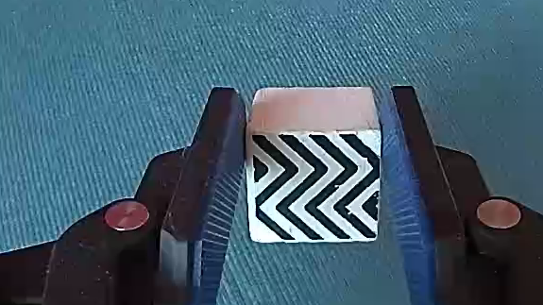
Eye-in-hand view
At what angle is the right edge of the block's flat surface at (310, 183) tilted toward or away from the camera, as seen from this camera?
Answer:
1° toward the camera.
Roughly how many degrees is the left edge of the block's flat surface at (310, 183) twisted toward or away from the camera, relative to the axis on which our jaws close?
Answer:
0°.
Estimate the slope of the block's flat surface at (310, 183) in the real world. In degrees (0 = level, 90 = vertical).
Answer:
59°.
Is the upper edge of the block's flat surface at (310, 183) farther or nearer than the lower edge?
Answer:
Nearer.
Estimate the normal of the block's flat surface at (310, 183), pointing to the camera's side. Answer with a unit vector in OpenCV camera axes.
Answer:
x=-0.07, y=0.52, z=-0.85
